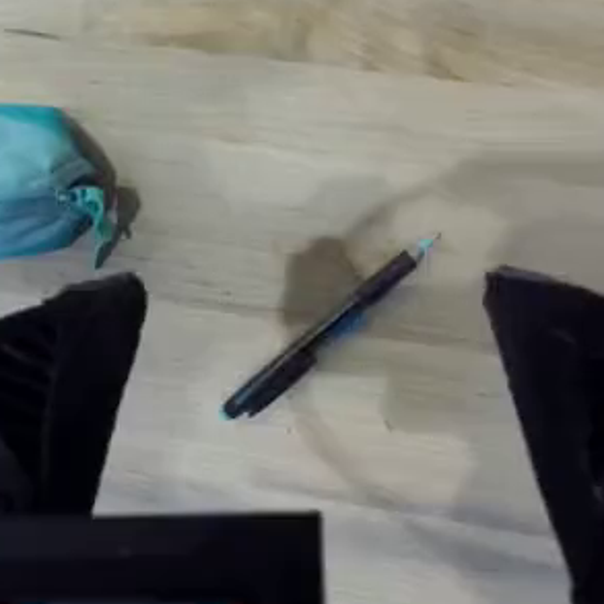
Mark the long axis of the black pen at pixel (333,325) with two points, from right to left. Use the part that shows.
(436,234) and (228,418)

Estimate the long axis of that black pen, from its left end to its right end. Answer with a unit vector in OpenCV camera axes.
[0.73, -0.66, -0.17]

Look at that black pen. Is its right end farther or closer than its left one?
closer

